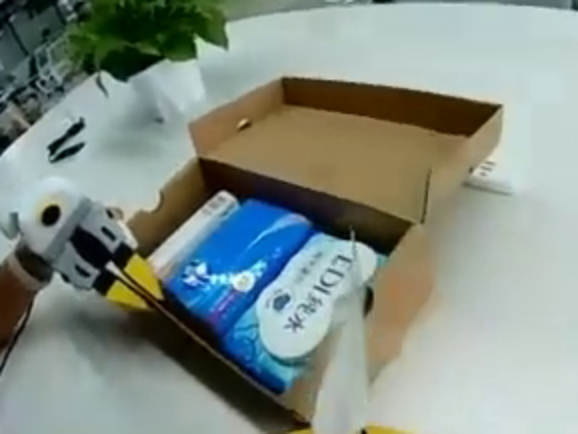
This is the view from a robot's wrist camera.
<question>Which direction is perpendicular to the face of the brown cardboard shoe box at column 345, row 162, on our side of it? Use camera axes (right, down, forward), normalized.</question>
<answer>(-0.22, -0.81, -0.55)</answer>
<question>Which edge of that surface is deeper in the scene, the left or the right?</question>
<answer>Left</answer>
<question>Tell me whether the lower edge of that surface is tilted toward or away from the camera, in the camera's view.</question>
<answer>Toward</answer>
